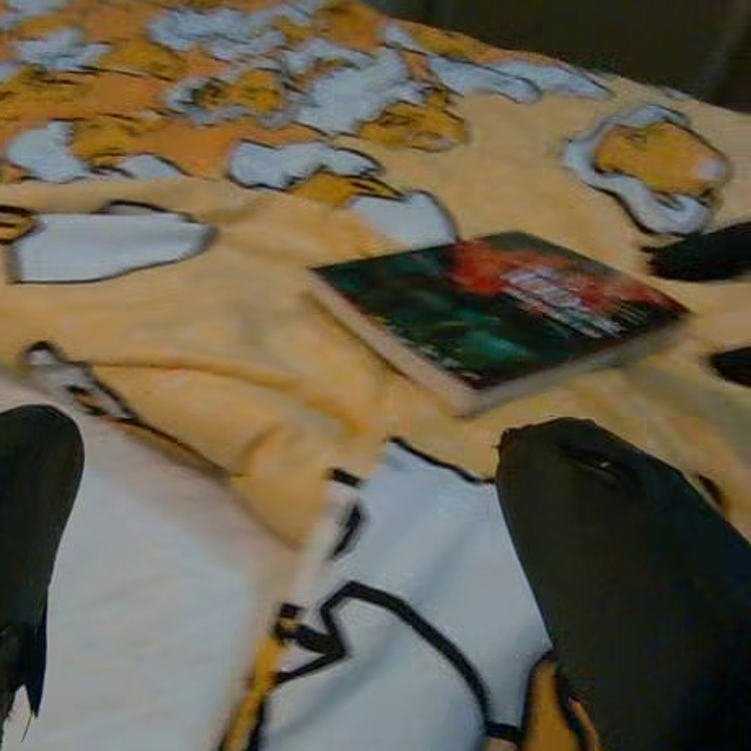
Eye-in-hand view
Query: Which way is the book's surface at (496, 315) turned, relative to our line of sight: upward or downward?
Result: Up
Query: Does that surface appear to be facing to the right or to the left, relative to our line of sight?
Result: Right
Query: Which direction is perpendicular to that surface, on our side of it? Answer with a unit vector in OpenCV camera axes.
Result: [0.19, -0.81, -0.55]
